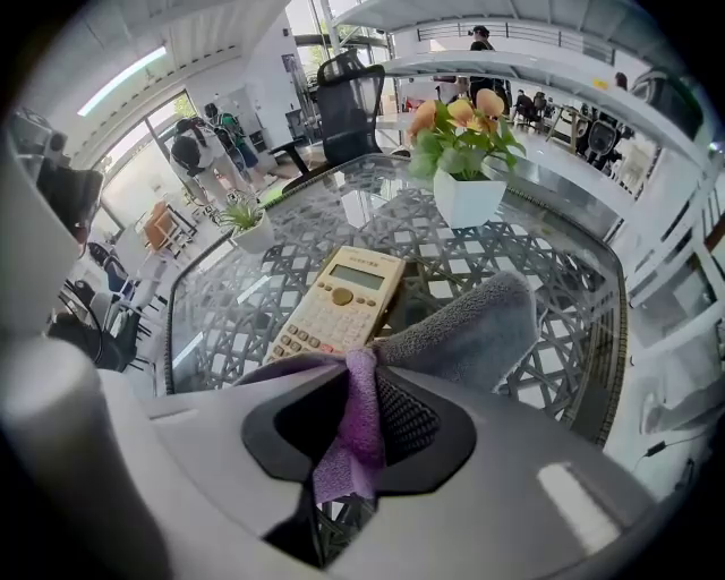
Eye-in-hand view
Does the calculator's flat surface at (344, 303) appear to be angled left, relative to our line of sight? Yes.
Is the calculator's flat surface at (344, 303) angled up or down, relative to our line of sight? Up.
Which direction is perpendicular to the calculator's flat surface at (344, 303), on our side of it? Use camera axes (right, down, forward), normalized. x=-0.18, y=-0.50, z=-0.85
